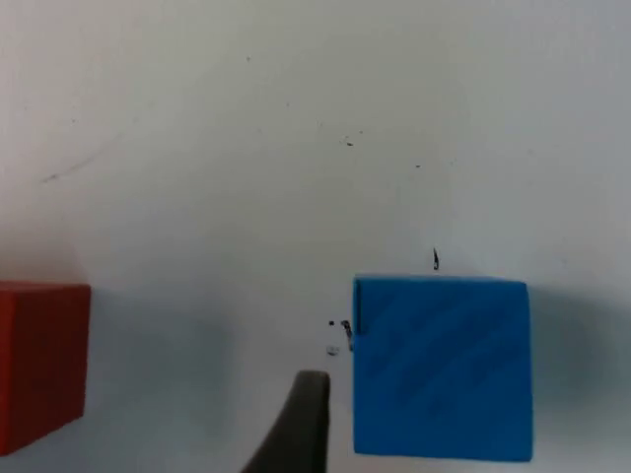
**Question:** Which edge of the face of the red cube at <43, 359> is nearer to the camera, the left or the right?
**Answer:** The left edge

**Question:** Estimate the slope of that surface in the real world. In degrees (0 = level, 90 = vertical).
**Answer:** 90°

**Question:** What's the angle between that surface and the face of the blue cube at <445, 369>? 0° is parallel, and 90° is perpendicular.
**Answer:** 90°

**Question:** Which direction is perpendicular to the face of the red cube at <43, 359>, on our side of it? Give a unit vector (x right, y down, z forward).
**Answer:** (1.00, 0.01, -0.10)

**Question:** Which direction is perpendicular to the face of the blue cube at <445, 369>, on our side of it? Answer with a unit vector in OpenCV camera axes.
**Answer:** (-0.09, -0.10, -0.99)

